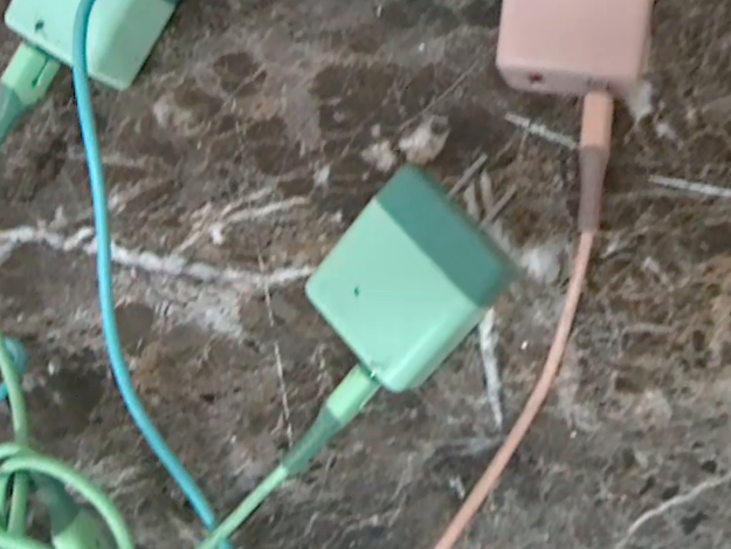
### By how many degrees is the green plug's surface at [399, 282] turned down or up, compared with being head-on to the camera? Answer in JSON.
{"direction": "up", "degrees": 4}

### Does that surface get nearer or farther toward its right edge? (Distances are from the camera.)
nearer

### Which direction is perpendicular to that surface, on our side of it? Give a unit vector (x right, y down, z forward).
[-0.35, -0.07, -0.94]

